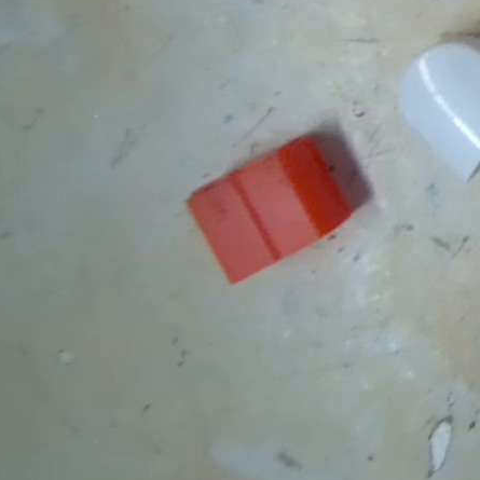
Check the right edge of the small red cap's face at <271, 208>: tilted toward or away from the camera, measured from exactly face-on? Toward the camera.
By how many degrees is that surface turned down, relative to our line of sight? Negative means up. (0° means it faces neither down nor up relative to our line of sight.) 19
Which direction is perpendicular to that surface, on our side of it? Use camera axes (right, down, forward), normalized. (-0.46, 0.31, -0.83)
